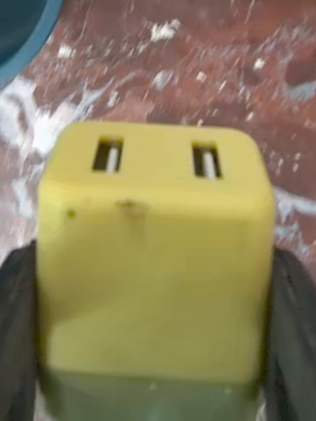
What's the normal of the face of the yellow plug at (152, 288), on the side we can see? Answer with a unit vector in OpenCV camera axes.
(0.01, 0.49, -0.87)
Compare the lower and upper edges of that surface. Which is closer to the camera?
Upper
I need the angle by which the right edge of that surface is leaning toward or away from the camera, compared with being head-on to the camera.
0 degrees
